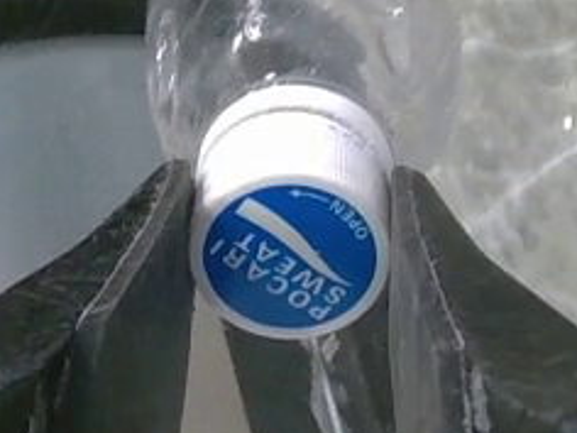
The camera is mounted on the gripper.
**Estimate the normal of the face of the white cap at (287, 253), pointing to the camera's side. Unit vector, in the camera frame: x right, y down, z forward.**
[-0.07, 0.52, -0.85]

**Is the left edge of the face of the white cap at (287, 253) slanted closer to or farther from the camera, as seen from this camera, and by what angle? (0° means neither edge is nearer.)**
5° farther from the camera

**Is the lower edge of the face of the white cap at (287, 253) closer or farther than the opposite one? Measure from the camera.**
farther

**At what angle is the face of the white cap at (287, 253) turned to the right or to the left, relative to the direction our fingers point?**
1° to the left

